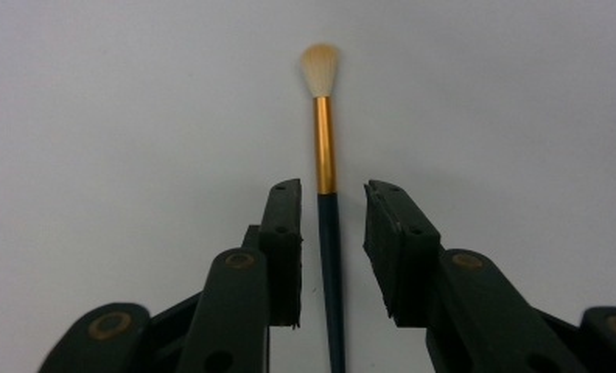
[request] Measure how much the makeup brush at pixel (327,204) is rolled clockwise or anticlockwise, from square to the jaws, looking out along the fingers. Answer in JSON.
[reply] {"direction": "anticlockwise", "degrees": 4}
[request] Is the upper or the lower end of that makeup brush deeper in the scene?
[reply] lower
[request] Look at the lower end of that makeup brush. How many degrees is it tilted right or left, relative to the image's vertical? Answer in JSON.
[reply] {"direction": "right", "degrees": 3}
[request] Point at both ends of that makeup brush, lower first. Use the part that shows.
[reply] (338,372) and (318,44)
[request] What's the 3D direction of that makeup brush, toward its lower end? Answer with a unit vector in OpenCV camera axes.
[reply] [0.07, 0.98, 0.19]
